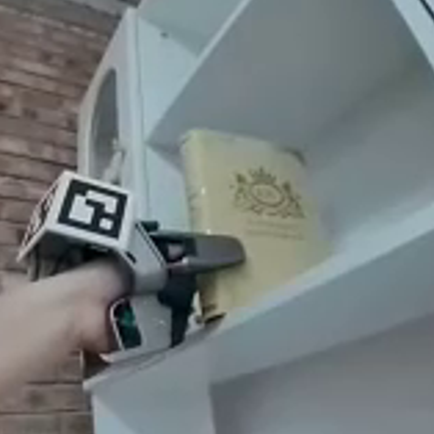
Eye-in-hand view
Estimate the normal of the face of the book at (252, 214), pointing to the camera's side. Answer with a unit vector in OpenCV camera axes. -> (0.41, -0.48, -0.78)
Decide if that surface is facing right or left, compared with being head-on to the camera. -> right
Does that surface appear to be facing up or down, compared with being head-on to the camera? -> up
